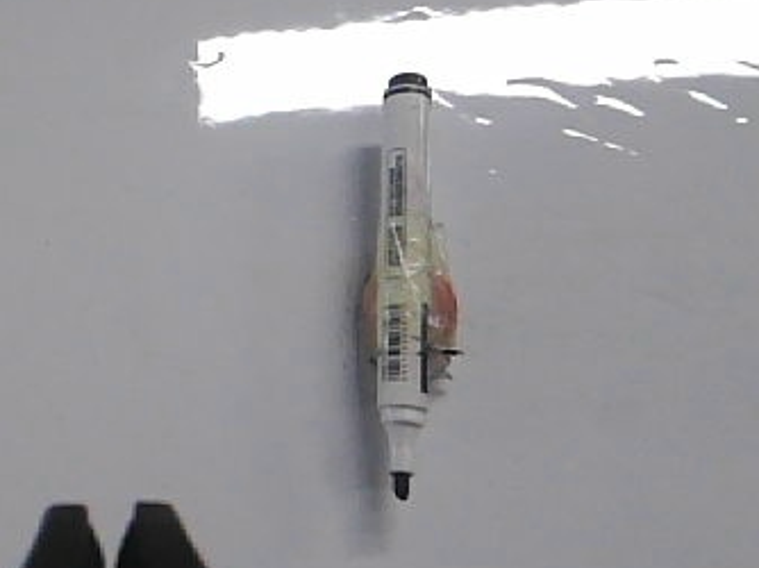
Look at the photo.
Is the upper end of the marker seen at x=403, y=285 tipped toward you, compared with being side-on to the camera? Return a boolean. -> false
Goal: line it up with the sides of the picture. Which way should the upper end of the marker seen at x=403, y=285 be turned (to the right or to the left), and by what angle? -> 0 deg
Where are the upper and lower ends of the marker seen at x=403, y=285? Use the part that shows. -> x=404, y=73 and x=404, y=499
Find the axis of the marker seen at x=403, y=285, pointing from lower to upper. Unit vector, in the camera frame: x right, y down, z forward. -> (0.01, -0.95, 0.32)
